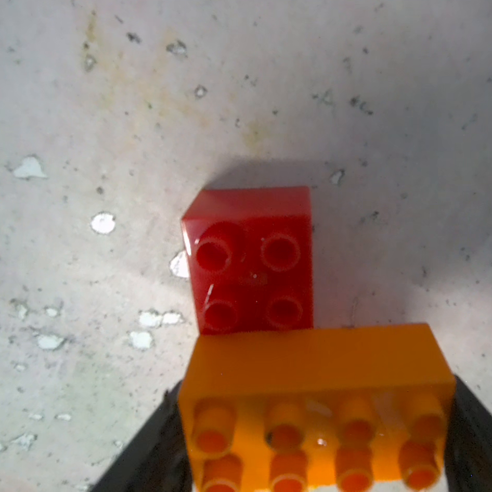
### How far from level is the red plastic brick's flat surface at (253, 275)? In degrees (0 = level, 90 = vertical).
4°.

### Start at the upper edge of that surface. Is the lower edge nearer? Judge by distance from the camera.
No.

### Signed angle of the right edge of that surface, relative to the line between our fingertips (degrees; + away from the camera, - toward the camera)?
6

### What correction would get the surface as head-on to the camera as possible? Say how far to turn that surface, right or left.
Turn it 2° right.

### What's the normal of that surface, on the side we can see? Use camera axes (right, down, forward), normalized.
[-0.06, 0.43, -0.90]

